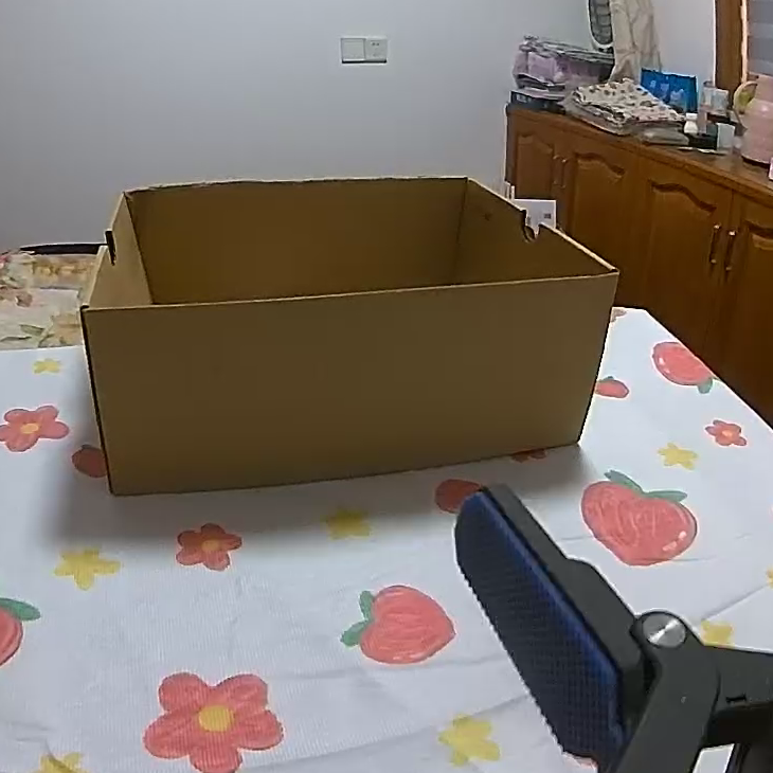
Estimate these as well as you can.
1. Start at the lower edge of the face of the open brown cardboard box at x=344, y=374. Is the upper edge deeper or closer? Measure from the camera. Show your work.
Normal (right, down, forward): x=0.28, y=0.56, z=-0.78
Result: Closer.
